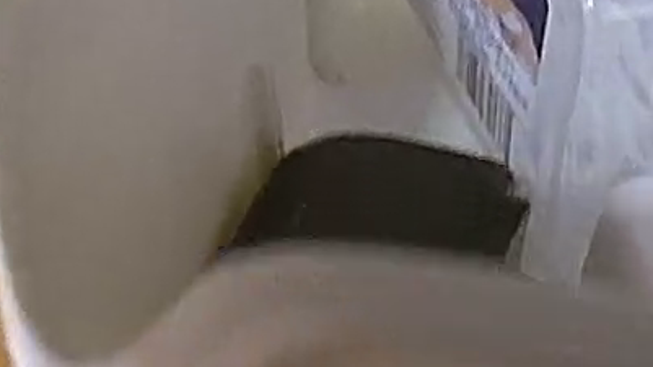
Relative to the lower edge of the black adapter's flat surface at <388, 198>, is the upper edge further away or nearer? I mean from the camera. Further away
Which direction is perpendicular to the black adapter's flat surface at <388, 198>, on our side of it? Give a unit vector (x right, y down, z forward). [-0.02, -0.70, -0.72]
